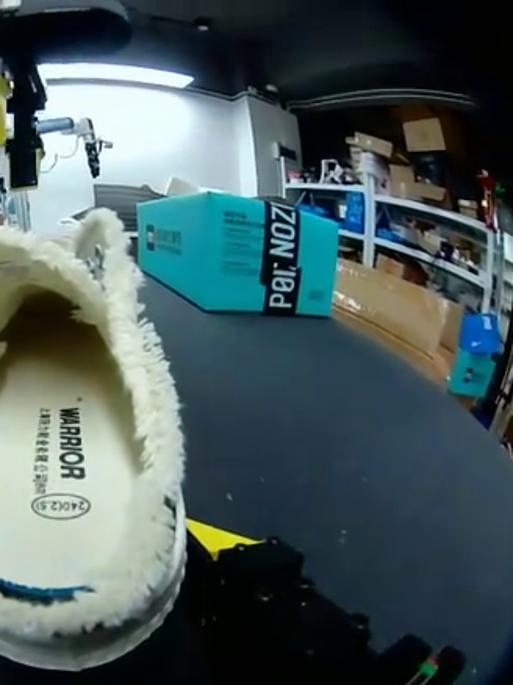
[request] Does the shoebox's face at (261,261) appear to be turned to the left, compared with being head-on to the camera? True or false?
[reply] false
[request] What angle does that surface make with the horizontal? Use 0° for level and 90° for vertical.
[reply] 89 degrees
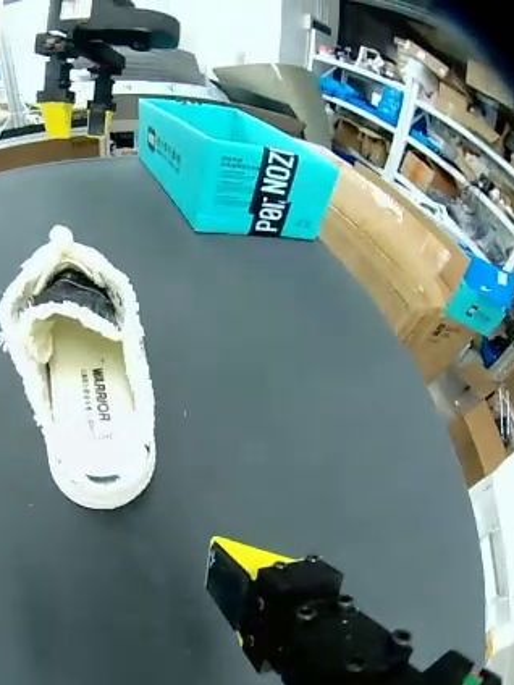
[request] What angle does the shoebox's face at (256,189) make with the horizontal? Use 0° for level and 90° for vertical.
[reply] 89 degrees
